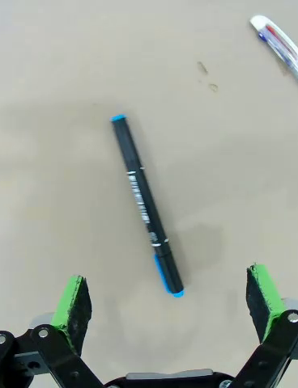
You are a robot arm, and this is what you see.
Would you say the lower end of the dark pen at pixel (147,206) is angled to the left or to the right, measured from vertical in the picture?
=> Right.
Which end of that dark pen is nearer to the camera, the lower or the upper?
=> Upper.
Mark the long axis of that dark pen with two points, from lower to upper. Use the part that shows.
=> (178,297) and (116,116)
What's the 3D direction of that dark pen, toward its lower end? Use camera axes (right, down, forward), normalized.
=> (0.31, 0.92, 0.23)
